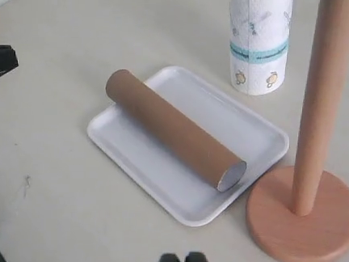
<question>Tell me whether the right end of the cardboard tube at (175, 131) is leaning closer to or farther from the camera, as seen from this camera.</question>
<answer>Closer to the camera.</answer>
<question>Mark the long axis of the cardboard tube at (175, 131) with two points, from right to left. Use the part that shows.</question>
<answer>(236, 183) and (111, 76)</answer>
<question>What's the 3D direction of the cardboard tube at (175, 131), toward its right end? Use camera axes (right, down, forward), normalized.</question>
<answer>(0.63, 0.54, -0.56)</answer>
